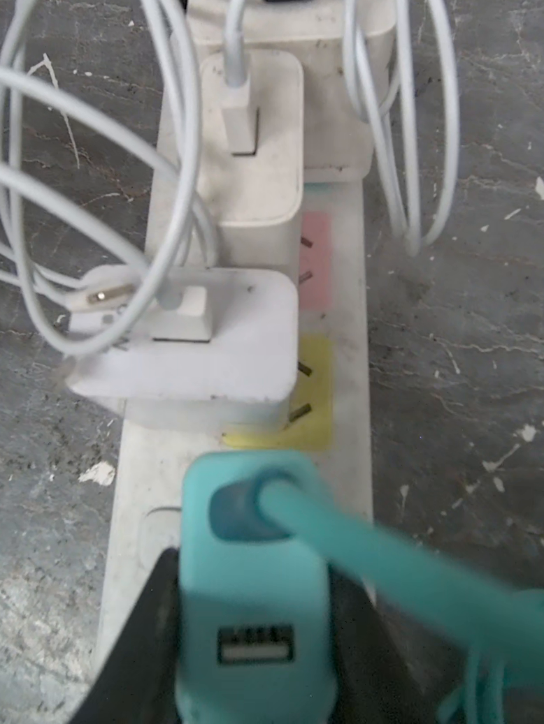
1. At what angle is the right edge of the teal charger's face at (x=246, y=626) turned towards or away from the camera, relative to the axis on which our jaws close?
2 degrees towards the camera
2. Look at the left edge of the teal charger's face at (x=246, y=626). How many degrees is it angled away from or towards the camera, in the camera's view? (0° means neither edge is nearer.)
3 degrees away from the camera
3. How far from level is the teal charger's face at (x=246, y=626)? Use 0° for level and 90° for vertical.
3 degrees
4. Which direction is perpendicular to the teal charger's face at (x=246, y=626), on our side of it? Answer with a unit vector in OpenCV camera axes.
[-0.01, -0.19, -0.98]
